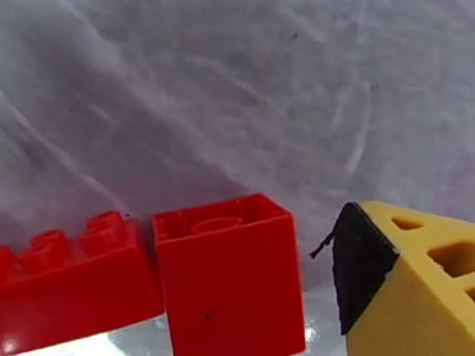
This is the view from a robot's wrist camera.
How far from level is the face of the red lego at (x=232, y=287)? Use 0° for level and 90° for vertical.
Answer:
1 degree.
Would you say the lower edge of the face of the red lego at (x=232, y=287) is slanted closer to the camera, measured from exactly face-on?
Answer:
Nope.
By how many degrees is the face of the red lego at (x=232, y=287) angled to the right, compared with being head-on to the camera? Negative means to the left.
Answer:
11
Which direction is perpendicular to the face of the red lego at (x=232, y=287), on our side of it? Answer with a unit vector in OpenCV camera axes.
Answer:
x=0.18, y=0.17, z=-0.97
